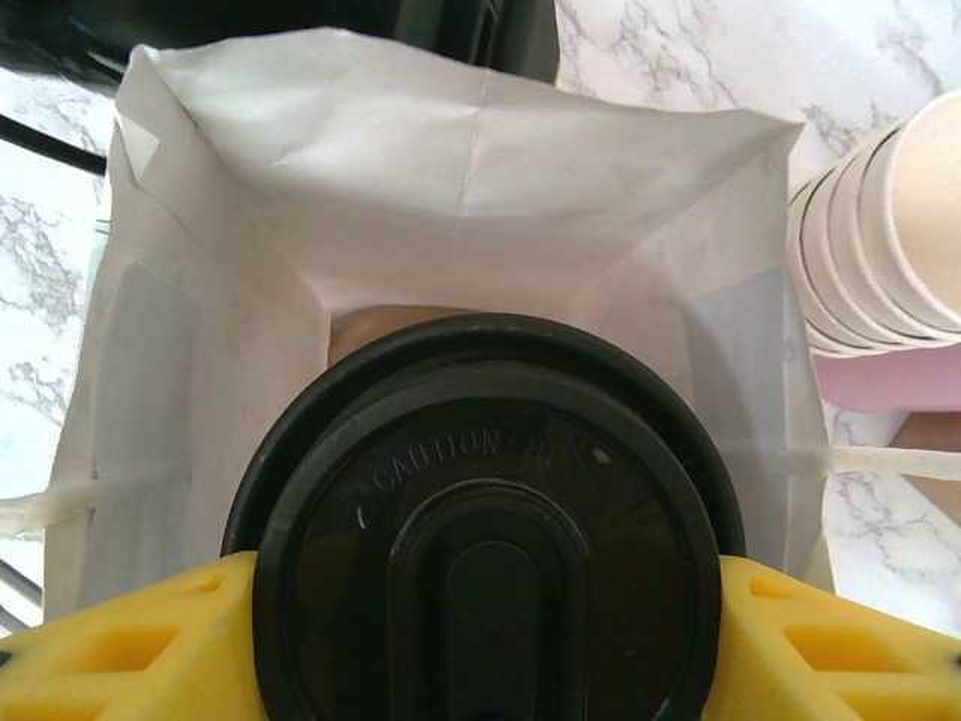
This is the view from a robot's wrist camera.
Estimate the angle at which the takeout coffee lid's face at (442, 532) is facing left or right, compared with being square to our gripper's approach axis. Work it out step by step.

Normal (right, down, forward): x=0.00, y=-0.11, z=-0.99
Fingers: x=0.01, y=-0.43, z=0.90
Result: 1° right

